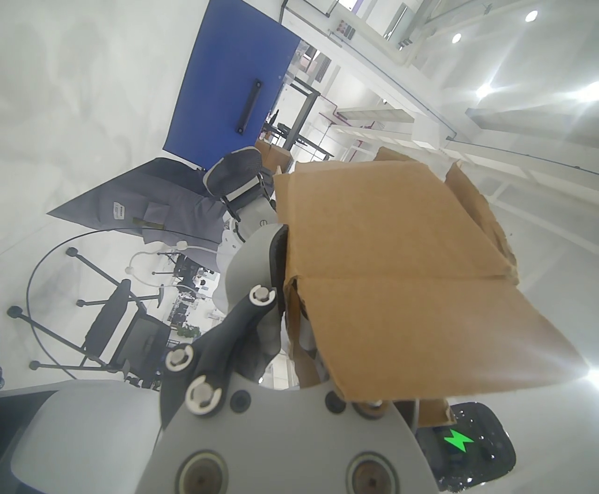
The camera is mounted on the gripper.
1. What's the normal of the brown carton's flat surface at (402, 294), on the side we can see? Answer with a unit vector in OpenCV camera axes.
x=0.04, y=-0.65, z=-0.76
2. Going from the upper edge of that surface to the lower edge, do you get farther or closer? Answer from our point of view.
closer
